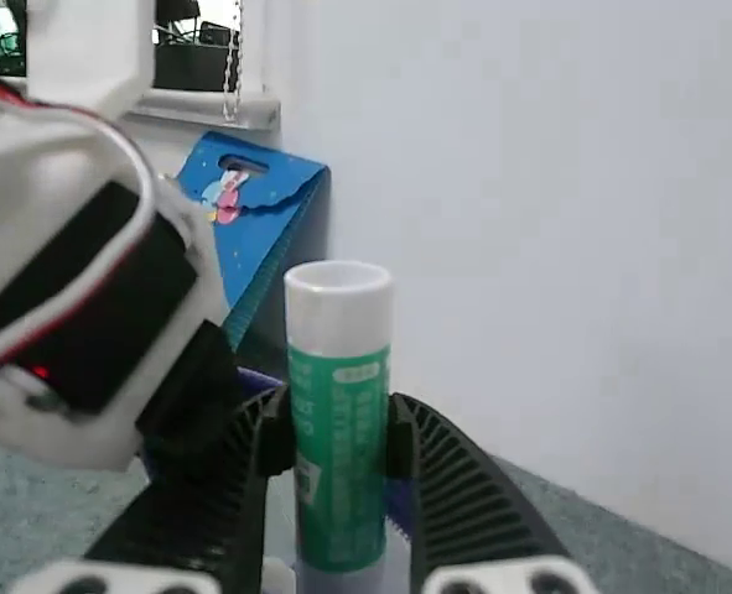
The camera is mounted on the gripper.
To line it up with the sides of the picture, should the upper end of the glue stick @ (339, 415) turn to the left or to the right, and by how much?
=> Turn it right by 1°
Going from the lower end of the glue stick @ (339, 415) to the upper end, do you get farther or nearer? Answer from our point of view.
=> Nearer
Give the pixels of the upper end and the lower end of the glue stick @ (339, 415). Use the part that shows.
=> (337, 260) and (342, 591)
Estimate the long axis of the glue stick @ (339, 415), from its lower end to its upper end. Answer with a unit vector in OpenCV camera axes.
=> [0.00, -0.93, -0.36]
